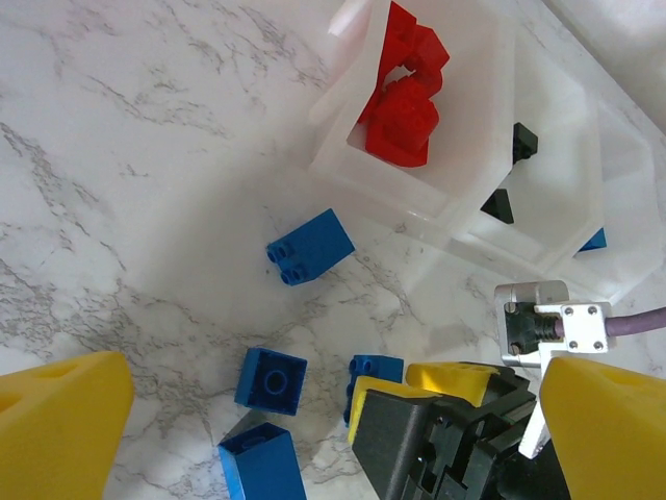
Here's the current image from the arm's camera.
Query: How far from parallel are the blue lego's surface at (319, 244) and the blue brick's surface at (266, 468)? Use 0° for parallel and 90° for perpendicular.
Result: 3°
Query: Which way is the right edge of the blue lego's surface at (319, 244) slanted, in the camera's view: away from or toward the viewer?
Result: away from the viewer
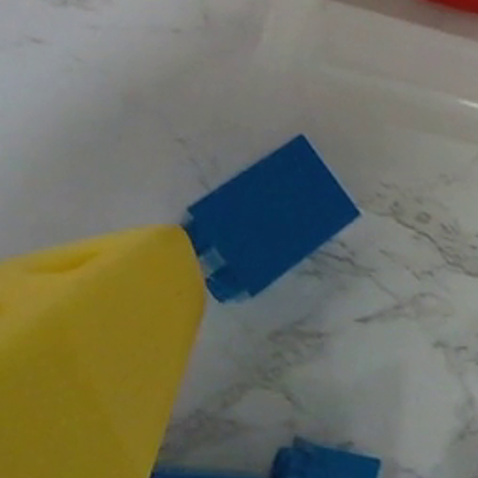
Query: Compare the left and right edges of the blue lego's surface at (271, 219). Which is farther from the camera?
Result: the right edge
